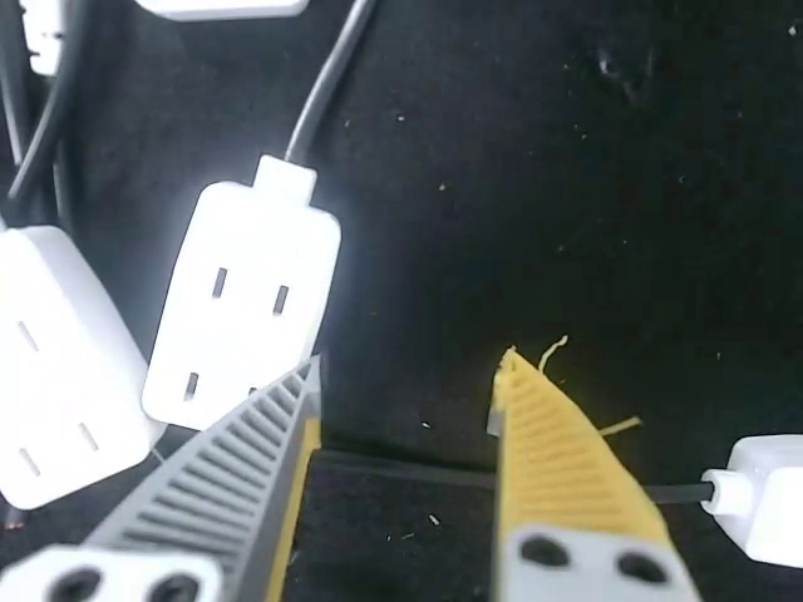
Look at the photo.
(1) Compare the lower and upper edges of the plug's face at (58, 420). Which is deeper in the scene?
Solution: lower
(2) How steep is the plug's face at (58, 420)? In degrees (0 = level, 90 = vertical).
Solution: 1°
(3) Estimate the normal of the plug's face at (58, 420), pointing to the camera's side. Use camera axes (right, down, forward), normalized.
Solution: [0.12, 0.25, -0.96]
